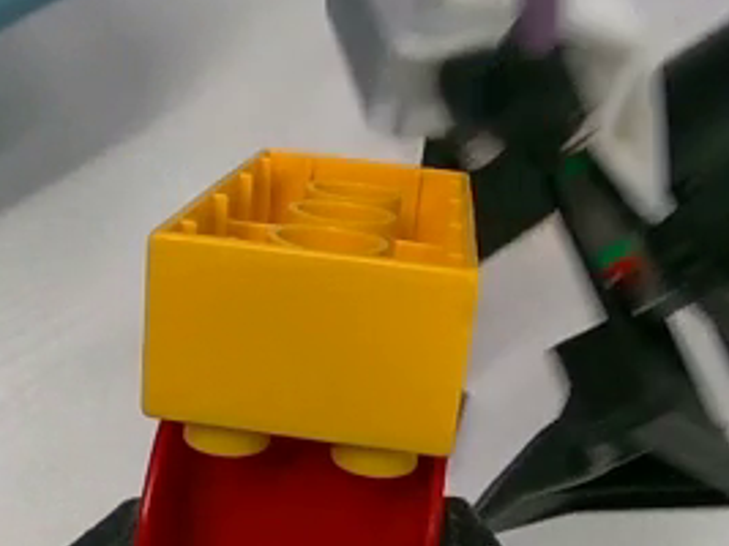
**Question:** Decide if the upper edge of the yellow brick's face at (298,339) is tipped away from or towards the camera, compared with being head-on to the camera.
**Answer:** Towards the camera

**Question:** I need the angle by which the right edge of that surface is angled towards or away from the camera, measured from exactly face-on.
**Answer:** 10 degrees towards the camera

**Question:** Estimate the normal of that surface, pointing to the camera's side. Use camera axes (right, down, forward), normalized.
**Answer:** x=-0.11, y=0.24, z=-0.97

